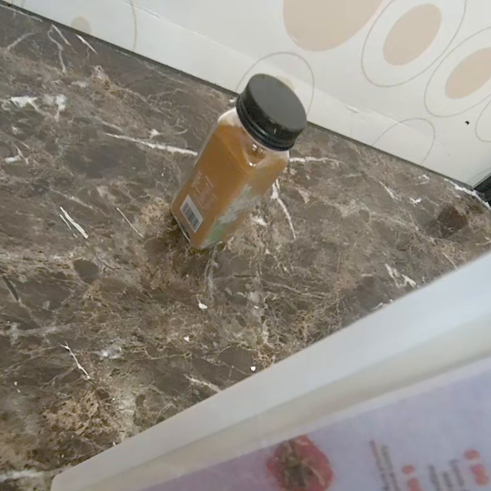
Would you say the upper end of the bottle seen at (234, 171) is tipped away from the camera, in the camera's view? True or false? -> False.
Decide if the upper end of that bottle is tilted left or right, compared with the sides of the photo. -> Right.
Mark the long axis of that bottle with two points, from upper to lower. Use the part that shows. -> (290, 88) and (187, 242)
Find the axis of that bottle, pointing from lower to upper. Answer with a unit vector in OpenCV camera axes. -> x=0.55, y=-0.61, z=-0.57
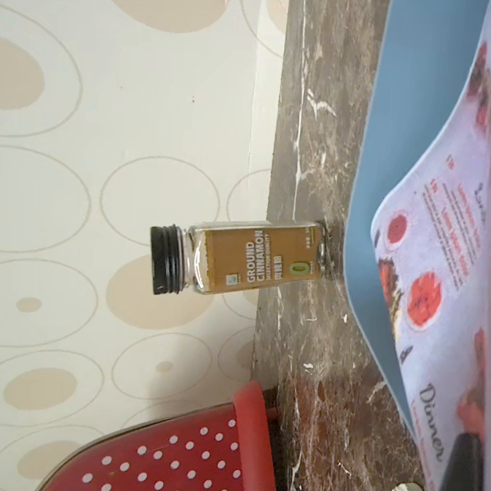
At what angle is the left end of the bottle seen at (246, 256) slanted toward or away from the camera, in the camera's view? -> 7 degrees toward the camera.
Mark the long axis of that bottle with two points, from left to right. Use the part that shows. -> (150, 261) and (325, 252)
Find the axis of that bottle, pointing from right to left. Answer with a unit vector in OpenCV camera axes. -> x=-0.99, y=0.03, z=-0.11
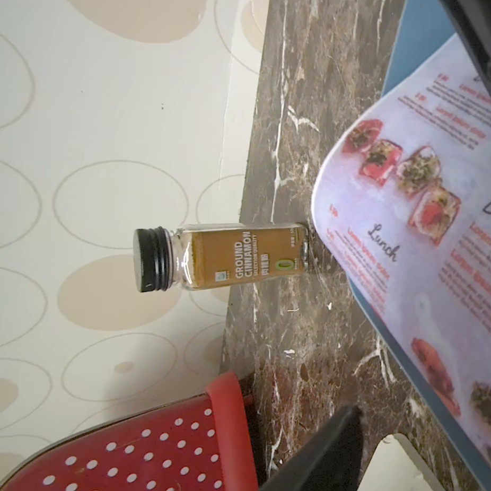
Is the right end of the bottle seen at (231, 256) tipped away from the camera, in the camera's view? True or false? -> True.
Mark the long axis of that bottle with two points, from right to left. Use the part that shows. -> (309, 249) and (134, 264)
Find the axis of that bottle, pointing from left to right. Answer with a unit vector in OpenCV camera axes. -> x=0.98, y=-0.06, z=0.20
